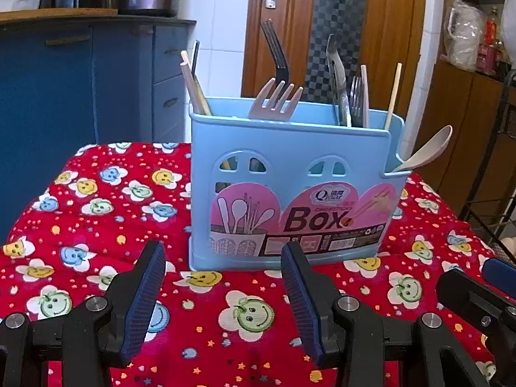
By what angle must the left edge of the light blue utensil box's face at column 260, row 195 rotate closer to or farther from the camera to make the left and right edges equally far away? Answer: turn it farther from the camera by 6°
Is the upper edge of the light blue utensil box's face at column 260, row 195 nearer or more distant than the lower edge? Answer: nearer
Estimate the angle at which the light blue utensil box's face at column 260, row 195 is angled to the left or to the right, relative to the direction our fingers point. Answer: left by 1°
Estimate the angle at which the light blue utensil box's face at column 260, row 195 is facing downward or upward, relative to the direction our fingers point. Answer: down by 11°
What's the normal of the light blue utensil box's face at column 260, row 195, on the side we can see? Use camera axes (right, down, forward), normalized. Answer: (0.09, 0.51, -0.86)
